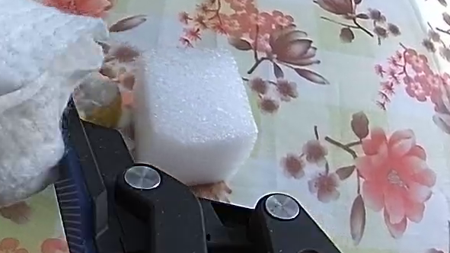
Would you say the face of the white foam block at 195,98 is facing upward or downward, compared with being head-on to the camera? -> upward
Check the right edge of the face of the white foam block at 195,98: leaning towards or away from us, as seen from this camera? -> away from us
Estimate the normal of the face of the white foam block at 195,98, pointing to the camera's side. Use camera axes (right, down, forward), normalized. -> [0.27, -0.56, -0.78]
